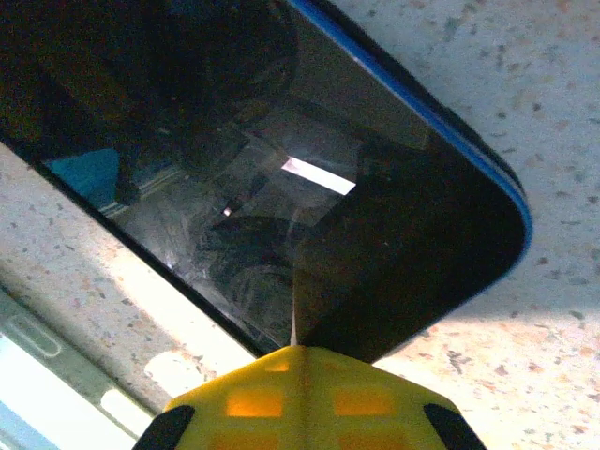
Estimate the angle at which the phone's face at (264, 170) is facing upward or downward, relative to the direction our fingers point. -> Up by 3 degrees
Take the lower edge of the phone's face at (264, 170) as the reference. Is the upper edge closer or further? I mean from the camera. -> Closer
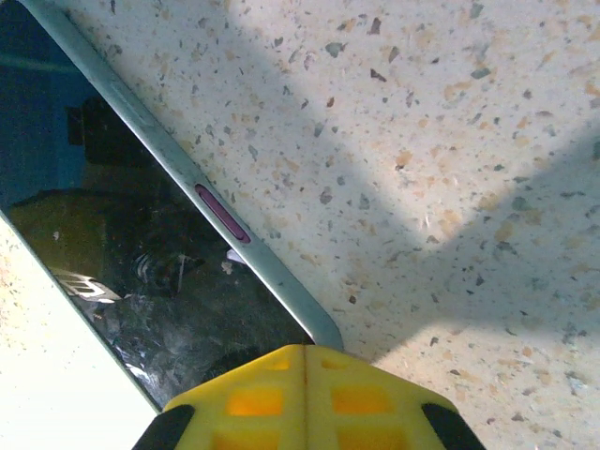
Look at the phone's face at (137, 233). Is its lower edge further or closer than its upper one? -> Further
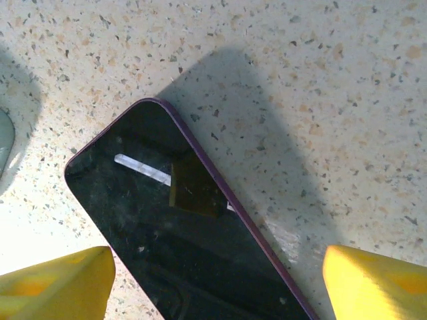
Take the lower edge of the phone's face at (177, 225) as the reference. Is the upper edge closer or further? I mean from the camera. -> Closer
